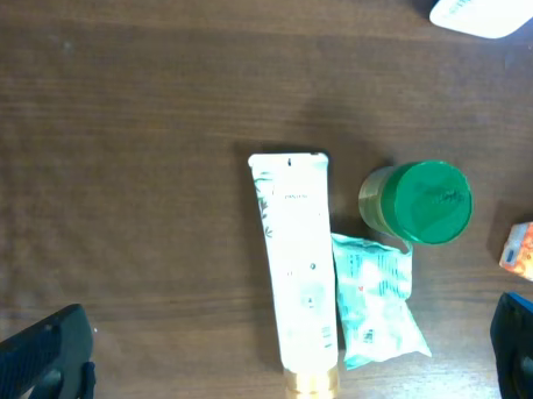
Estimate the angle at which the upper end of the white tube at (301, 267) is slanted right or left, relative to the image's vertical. left by 5 deg
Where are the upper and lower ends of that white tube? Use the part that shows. (291, 151) and (313, 398)
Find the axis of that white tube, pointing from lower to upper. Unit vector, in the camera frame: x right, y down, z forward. x=-0.08, y=-0.99, z=0.12
